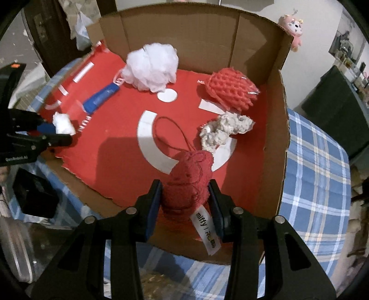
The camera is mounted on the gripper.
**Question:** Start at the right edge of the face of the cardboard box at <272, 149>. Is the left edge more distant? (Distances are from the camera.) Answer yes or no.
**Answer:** yes

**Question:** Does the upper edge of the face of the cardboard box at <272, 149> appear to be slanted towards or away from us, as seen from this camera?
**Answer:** away

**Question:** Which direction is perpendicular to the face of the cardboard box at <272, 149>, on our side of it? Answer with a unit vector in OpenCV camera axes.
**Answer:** x=-0.93, y=-0.35, z=0.12

